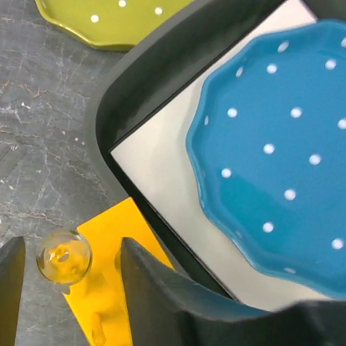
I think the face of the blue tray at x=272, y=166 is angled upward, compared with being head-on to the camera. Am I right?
Yes.

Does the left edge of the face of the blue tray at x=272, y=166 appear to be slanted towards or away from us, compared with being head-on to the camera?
Towards.

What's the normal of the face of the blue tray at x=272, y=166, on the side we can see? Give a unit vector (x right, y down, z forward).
[0.20, -0.24, -0.95]

